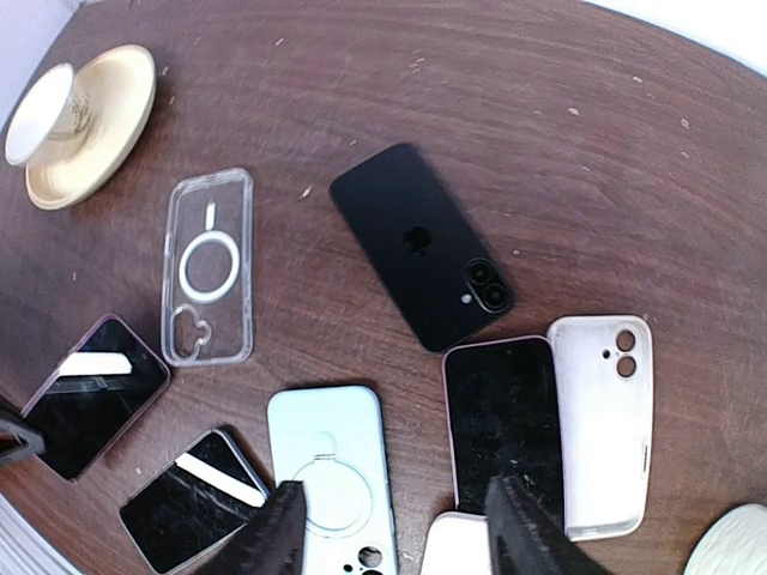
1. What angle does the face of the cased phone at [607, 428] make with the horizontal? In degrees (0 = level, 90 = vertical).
2°
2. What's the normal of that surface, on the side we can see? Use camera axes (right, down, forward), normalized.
[-0.15, -0.23, -0.96]
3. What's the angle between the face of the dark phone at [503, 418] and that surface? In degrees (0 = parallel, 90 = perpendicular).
8°
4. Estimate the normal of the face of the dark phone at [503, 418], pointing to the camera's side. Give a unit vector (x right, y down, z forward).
[-0.28, -0.19, -0.94]
